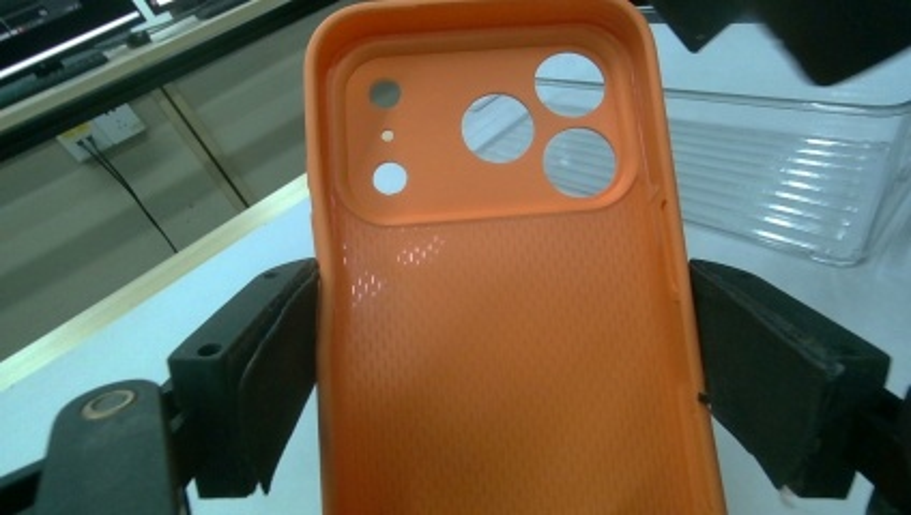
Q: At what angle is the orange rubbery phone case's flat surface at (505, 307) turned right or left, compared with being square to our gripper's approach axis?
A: 1° right
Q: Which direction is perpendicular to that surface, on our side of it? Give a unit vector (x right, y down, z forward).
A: (0.01, -0.16, -0.99)
